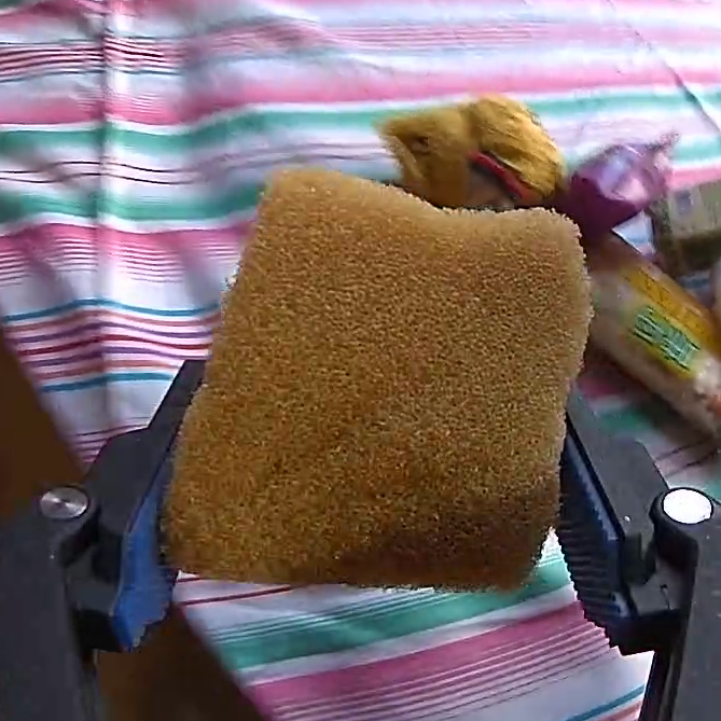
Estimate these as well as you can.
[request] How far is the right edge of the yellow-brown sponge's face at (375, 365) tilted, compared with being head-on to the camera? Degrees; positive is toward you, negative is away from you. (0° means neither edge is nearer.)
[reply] -4
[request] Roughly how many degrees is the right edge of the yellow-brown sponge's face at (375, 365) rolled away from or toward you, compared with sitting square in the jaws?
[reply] Away by 2 deg.
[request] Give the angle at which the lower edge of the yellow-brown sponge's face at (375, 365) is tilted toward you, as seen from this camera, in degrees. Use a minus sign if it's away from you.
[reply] 19
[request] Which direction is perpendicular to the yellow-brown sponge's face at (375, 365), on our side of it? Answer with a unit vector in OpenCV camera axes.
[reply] [0.04, -0.34, -0.94]
